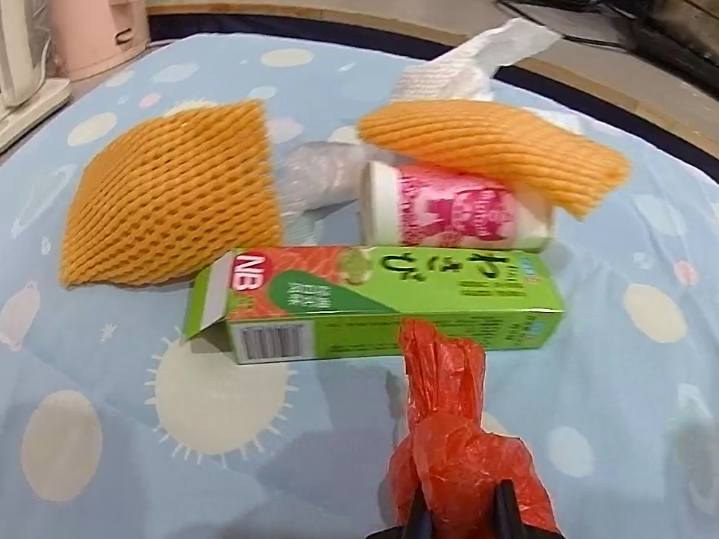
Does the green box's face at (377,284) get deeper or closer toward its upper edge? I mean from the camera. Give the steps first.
Normal (right, down, forward): x=0.07, y=-0.67, z=-0.74
Result: deeper

